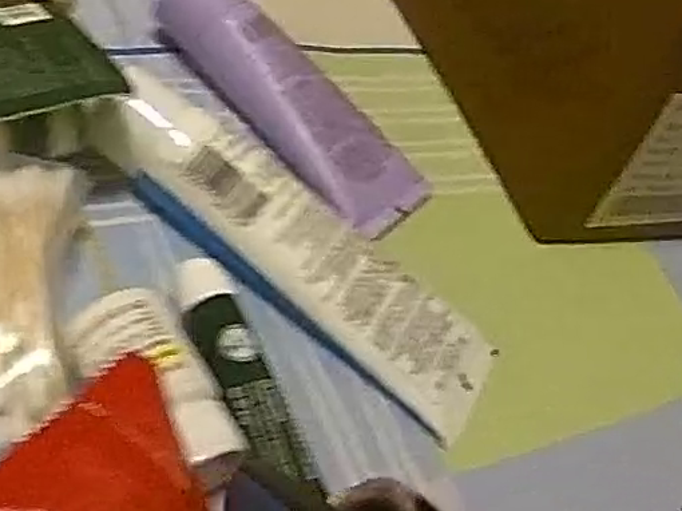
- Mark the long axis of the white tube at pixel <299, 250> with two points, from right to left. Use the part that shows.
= <479, 409> and <112, 97>
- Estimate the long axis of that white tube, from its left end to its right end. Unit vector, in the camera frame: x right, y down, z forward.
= x=0.76, y=0.64, z=0.10
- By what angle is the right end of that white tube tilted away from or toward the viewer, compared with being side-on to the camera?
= 4° away
